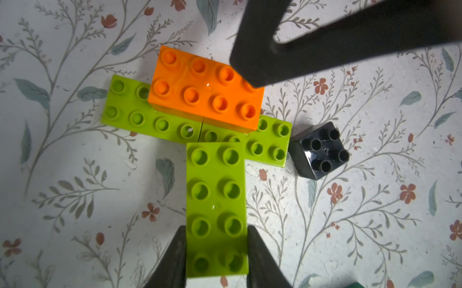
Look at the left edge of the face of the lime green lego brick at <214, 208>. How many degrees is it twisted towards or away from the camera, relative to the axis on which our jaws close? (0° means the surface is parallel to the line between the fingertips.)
5° towards the camera
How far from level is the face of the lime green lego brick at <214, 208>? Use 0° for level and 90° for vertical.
6°
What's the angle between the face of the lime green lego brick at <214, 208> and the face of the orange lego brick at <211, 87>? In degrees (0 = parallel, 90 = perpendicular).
8°
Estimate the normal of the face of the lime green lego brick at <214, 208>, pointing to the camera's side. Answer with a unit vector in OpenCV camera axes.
(0.15, -0.14, -0.98)
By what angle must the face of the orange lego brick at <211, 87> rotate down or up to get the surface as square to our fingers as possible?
turn it 27° down
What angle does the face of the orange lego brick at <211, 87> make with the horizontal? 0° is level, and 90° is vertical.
4°
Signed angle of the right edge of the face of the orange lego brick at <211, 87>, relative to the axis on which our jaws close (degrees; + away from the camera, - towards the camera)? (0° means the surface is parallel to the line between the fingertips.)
4
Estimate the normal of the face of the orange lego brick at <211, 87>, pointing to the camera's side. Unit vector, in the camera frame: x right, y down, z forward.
(0.14, 0.01, -0.99)
